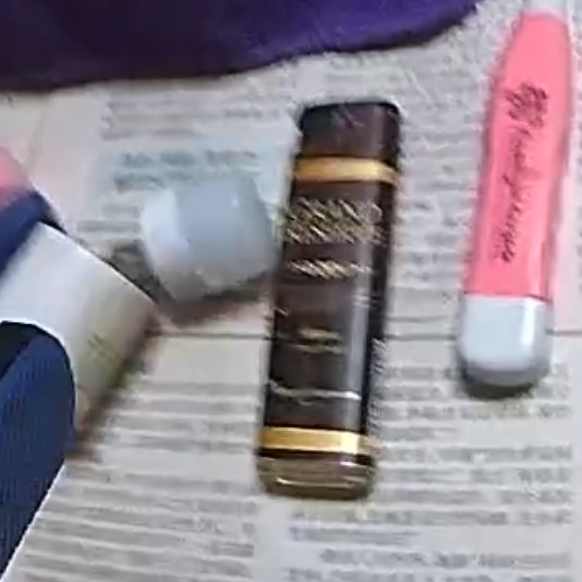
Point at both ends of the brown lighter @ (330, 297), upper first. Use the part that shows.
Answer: (358, 98) and (304, 495)
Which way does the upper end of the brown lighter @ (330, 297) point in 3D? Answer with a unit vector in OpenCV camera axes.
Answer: (0.15, -0.93, 0.34)
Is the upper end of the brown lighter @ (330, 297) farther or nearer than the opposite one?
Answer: farther
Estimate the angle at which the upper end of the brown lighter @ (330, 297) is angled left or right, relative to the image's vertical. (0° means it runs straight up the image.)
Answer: right by 8°
